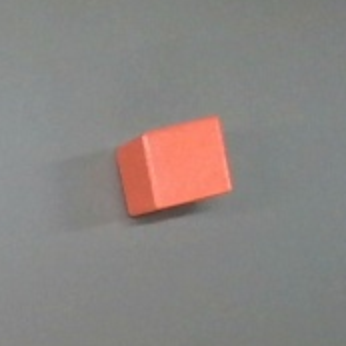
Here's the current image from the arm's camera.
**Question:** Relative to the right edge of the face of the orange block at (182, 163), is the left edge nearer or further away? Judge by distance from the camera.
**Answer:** Nearer

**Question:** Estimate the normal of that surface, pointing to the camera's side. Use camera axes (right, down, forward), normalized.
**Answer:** (0.40, -0.14, -0.90)

